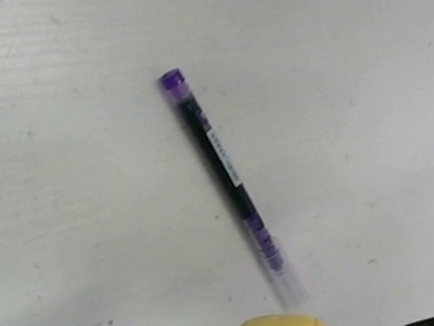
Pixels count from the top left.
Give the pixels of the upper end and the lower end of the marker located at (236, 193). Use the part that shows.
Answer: (169, 71) and (297, 303)
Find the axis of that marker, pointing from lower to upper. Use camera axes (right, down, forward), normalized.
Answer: [-0.45, -0.80, -0.40]
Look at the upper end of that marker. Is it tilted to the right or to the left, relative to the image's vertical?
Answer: Left
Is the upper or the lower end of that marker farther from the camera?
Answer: Lower
